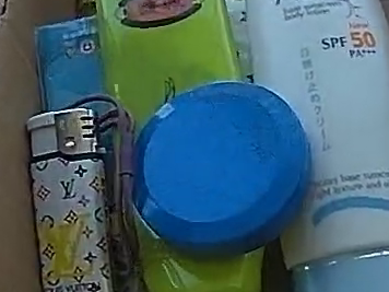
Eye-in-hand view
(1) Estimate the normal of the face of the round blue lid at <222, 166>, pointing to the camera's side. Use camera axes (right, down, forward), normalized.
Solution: (-0.26, -0.46, -0.85)
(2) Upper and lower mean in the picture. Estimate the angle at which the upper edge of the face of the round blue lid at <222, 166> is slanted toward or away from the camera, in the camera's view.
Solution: 26 deg away from the camera
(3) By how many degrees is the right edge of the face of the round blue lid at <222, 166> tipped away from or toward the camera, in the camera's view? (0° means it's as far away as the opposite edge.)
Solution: 14 deg toward the camera
